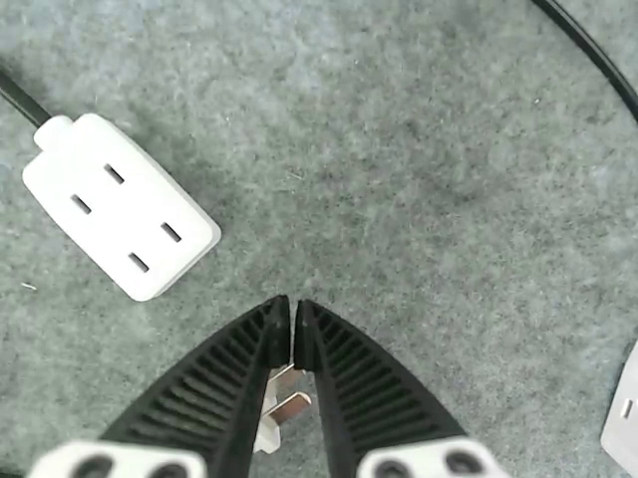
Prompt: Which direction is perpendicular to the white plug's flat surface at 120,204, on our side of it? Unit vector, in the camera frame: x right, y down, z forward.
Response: (0.14, 0.01, -0.99)

